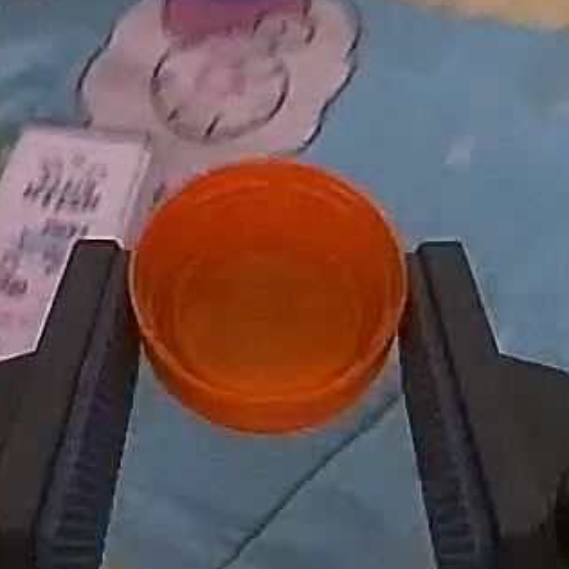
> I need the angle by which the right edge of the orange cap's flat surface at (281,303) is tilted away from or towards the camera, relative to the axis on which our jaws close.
towards the camera by 3°
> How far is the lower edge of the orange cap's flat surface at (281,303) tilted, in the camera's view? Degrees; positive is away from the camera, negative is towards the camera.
-18
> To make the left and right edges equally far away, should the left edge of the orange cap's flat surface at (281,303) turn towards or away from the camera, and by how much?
turn it towards the camera by 2°
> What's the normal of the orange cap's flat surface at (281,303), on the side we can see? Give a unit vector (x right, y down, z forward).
(-0.04, -0.33, -0.94)
